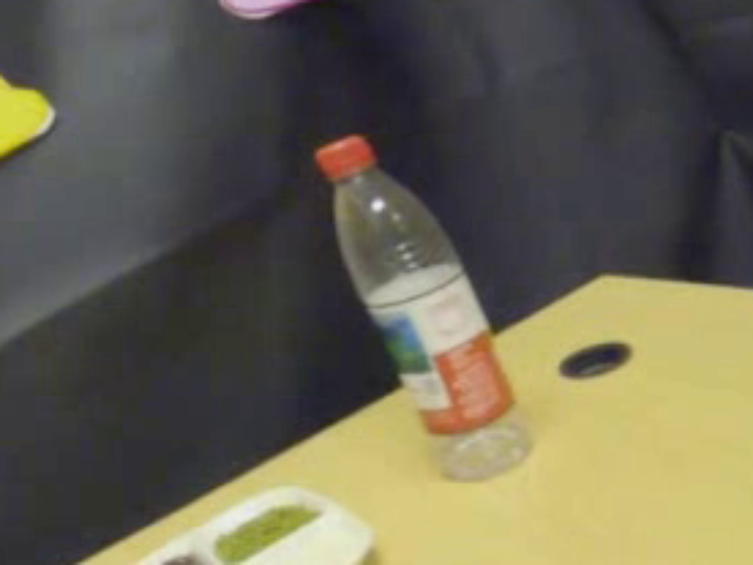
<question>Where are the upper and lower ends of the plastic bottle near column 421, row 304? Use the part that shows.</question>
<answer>column 334, row 140 and column 489, row 476</answer>
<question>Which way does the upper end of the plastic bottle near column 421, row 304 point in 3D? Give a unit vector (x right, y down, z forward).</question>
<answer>x=-0.37, y=-0.93, z=-0.06</answer>
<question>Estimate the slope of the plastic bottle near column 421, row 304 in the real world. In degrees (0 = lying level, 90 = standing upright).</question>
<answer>84°</answer>
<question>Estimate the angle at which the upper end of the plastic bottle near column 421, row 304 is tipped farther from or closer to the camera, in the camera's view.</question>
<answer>Closer by 6°</answer>
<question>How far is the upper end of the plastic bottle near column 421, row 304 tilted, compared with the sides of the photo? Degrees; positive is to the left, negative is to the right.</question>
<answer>25</answer>
